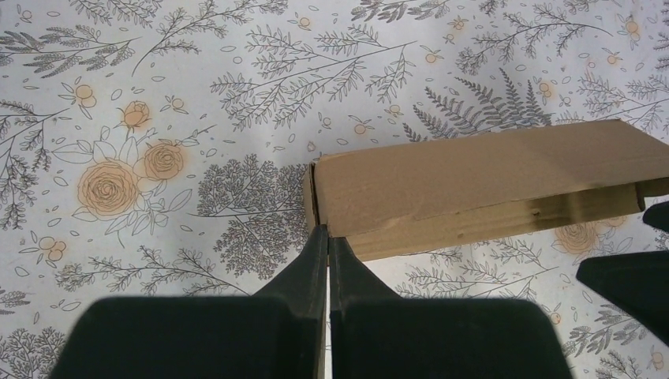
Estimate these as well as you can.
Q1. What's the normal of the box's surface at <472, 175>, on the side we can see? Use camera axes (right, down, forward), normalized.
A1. x=-0.03, y=-0.74, z=-0.67

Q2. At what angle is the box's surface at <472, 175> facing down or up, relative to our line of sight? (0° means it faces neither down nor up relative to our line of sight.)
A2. up by 52°

